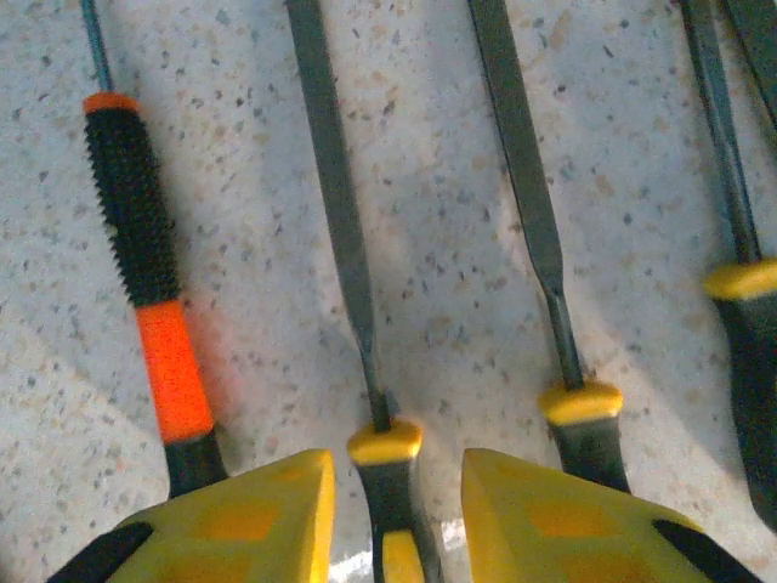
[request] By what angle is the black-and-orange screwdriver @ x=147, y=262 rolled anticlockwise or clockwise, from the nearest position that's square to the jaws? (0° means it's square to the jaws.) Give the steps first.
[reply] Ends: upper x=84, y=0; lower x=202, y=486
Axis, lower to upper (right, down, forward): [-0.19, -0.98, -0.09]
Fingers: [0.01, -0.43, 0.90]
Result: 11° anticlockwise
